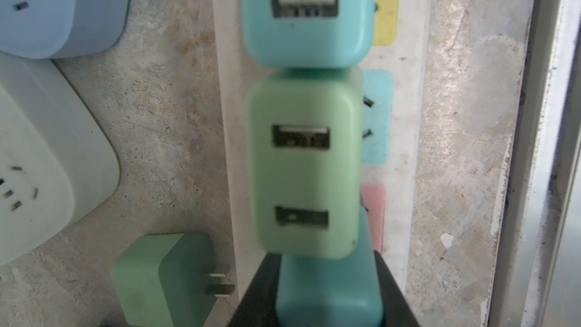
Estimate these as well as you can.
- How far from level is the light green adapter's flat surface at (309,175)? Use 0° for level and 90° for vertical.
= 2°
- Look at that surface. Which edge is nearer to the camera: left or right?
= the right edge
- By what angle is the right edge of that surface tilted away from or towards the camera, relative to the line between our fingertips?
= towards the camera by 6°
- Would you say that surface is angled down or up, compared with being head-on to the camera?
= down
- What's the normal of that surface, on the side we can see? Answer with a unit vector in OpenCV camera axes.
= (-0.19, 0.45, -0.87)
